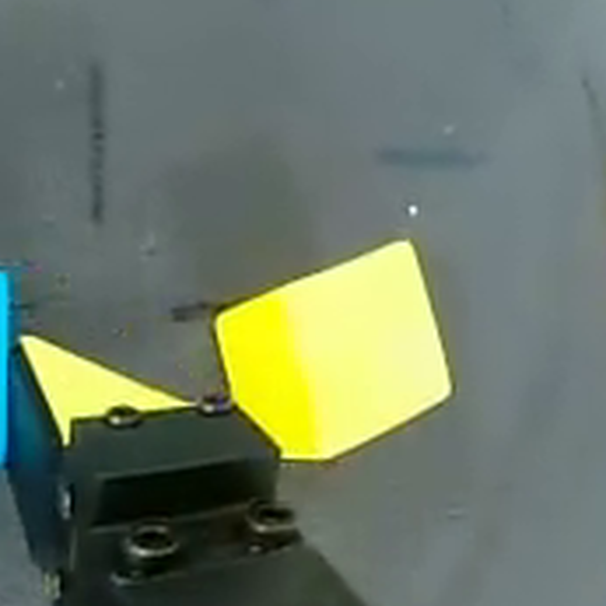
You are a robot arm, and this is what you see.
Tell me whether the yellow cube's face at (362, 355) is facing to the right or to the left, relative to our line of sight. right
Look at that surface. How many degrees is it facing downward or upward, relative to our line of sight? 8 degrees up
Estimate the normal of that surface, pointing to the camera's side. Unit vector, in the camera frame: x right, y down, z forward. [0.46, -0.18, -0.87]
